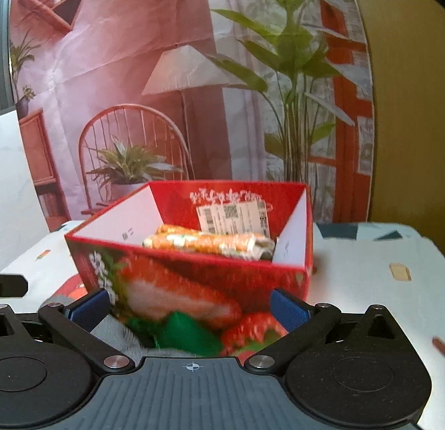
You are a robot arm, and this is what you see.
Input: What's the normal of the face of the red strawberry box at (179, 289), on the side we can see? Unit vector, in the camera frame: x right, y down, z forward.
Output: [-0.32, 0.41, -0.86]
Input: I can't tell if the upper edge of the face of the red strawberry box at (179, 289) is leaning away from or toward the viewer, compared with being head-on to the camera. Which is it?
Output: toward
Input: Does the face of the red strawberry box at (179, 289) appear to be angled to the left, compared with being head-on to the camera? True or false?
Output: true
